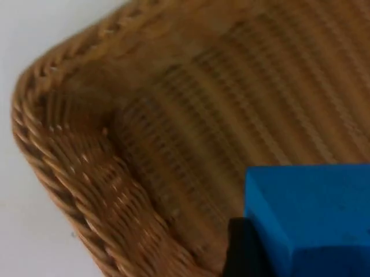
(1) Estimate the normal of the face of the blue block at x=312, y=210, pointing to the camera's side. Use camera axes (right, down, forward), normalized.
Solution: [-0.12, -0.93, -0.35]
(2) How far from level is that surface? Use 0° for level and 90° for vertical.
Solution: 65°
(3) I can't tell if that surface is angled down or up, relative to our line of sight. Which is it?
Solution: Up
